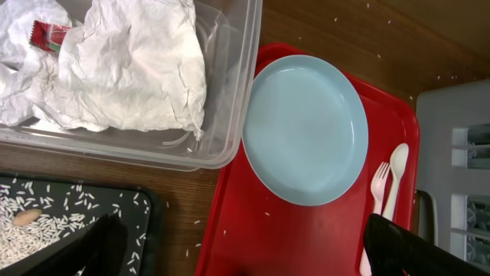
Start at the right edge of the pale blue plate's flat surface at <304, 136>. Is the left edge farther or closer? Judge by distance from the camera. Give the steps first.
Normal (right, down, forward): (0.34, -0.09, -0.94)
Result: Closer
